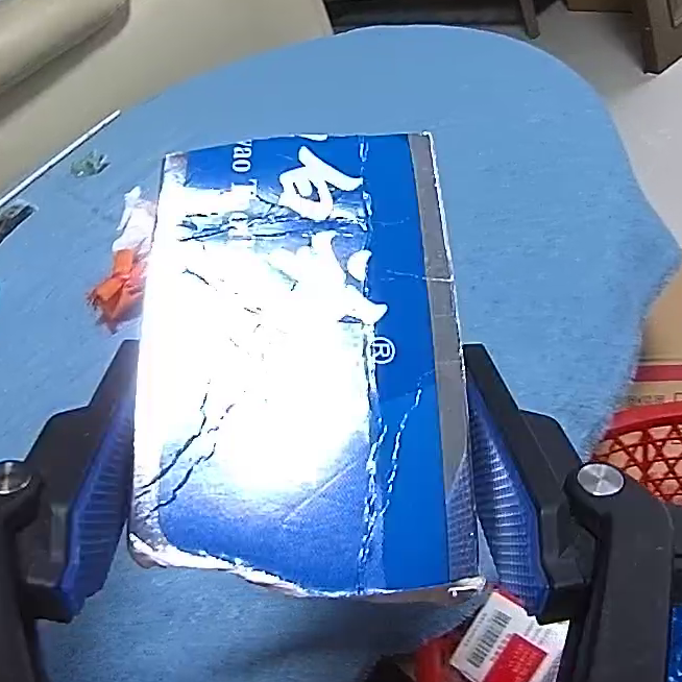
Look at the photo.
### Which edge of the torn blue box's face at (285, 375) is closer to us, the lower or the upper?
the lower edge

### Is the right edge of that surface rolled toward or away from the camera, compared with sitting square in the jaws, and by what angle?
toward the camera by 4°

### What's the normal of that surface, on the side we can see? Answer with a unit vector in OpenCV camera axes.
x=0.00, y=-0.31, z=-0.95

